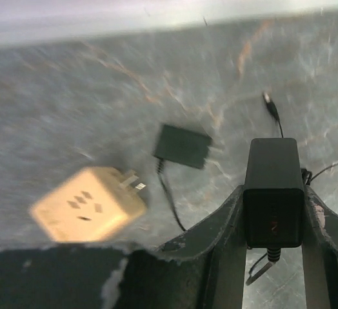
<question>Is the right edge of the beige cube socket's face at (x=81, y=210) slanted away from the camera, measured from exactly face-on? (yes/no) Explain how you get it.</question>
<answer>Normal (right, down, forward): x=-0.24, y=-0.06, z=-0.97
Result: No.</answer>
